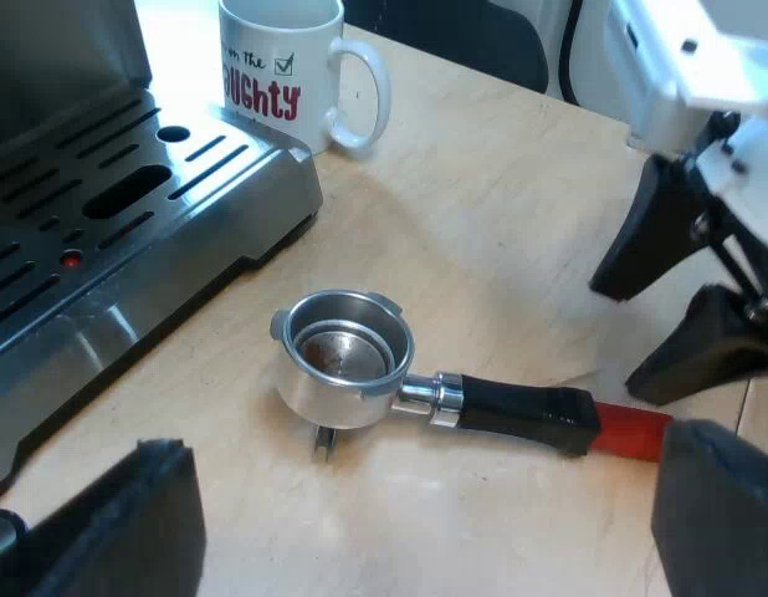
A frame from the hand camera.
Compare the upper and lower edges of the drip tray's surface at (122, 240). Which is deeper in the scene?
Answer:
Upper.
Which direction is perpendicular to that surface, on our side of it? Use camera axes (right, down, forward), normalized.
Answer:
[0.10, -0.72, -0.69]
